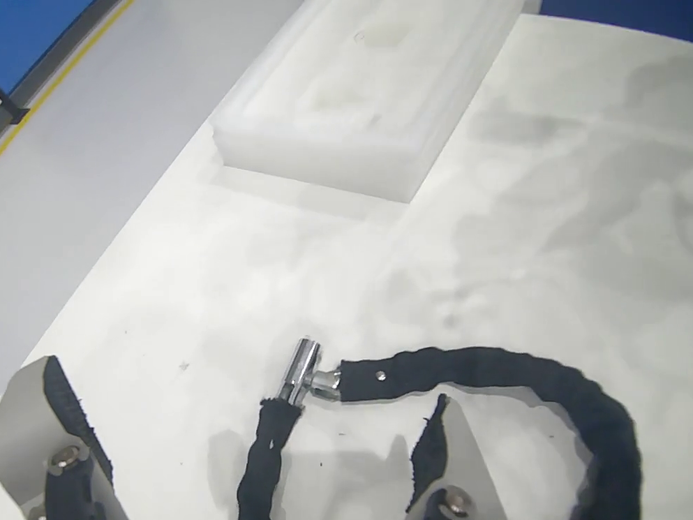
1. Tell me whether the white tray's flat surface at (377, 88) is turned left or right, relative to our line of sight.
Left.
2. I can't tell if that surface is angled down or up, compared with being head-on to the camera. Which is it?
Up.
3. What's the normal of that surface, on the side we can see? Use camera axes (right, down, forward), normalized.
(-0.12, -0.60, -0.79)
